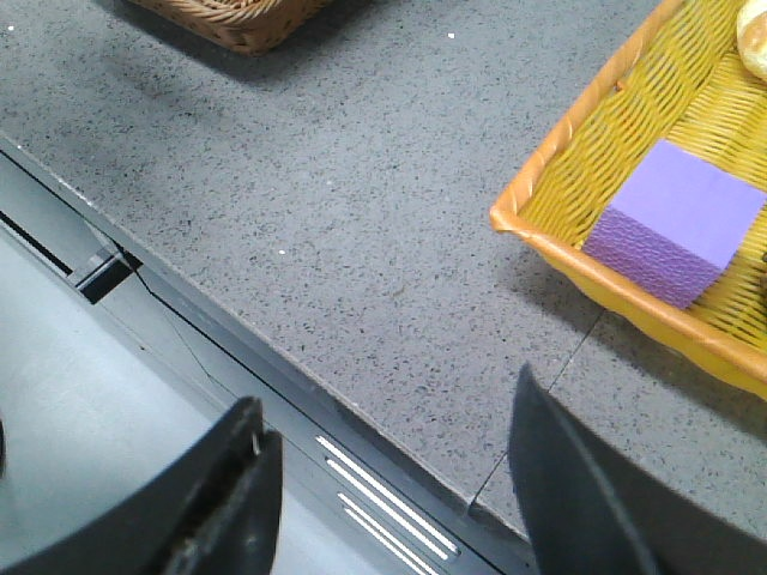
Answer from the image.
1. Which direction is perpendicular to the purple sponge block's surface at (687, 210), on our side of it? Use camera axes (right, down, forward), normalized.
[0.06, -0.51, -0.86]
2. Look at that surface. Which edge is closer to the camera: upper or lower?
Lower.
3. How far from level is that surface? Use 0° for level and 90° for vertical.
4 degrees.
